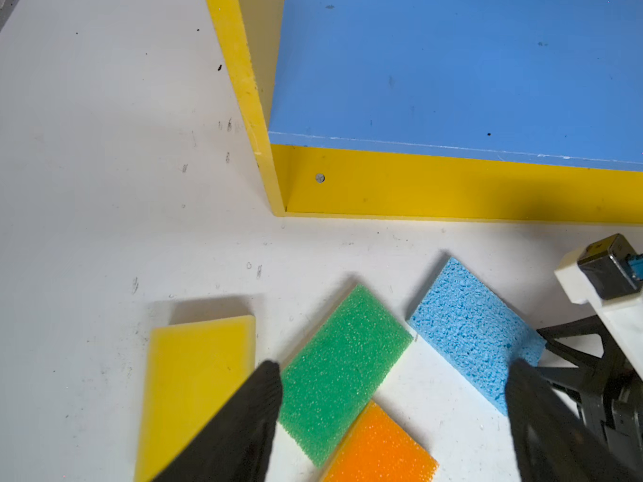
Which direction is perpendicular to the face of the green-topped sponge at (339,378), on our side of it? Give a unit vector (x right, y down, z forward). (0.05, -0.25, -0.97)
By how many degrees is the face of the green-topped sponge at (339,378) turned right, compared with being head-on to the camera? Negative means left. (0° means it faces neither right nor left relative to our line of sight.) 6
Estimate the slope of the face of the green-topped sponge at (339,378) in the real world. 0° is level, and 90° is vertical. 2°
